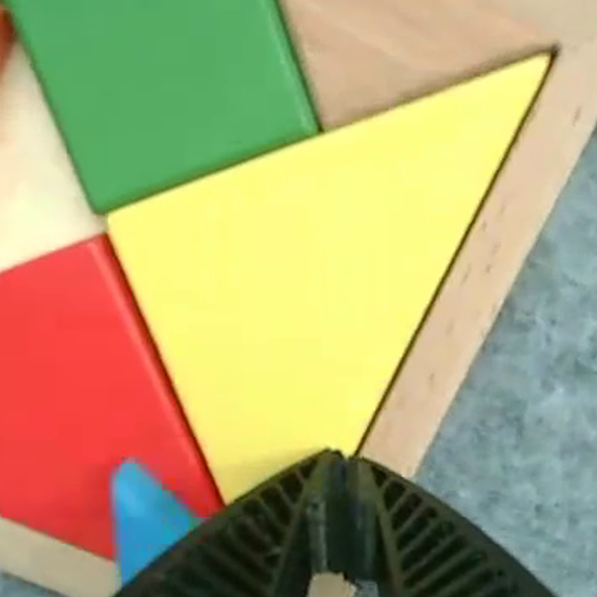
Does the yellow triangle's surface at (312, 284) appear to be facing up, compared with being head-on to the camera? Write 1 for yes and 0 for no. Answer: 0
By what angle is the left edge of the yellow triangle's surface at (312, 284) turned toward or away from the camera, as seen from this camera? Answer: 5° away
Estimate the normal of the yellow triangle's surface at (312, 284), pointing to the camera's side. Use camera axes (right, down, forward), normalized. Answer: (-0.10, 0.20, -0.97)
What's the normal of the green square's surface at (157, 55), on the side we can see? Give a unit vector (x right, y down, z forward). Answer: (-0.11, 0.19, -0.98)
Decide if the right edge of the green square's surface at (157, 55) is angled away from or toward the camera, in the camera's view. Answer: toward
